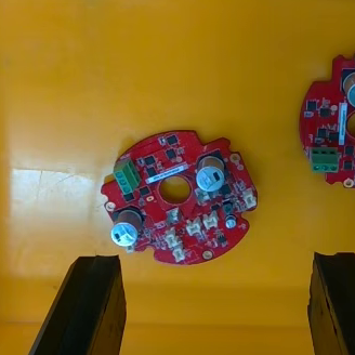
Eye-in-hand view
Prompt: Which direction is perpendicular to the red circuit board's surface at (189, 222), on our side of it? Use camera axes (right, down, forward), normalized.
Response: (-0.15, 0.42, -0.89)

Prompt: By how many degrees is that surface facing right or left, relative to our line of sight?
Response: Left by 8 degrees

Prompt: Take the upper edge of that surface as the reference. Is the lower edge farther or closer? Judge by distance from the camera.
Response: Farther

